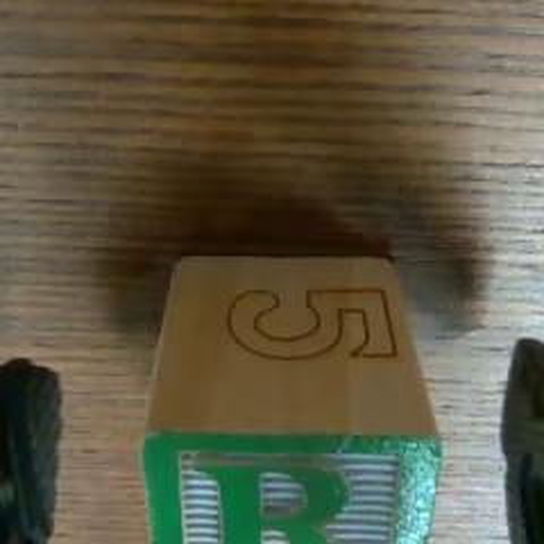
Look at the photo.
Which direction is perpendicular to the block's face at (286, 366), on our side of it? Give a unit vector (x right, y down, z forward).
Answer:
x=0.00, y=-0.77, z=-0.64
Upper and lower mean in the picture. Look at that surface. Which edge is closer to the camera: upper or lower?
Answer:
Lower.
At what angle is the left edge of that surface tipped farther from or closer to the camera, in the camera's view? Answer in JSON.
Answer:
{"direction": "closer", "degrees": 1}
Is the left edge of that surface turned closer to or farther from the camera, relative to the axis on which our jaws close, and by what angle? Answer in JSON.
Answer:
{"direction": "farther", "degrees": 1}
